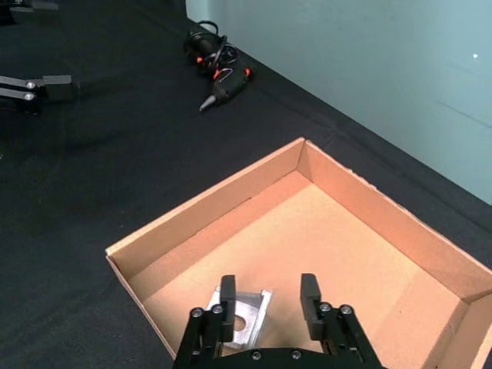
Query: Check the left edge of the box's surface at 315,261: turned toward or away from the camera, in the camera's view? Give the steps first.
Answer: Normal (right, down, forward): [0.11, -0.66, -0.74]
Result: Toward the camera.
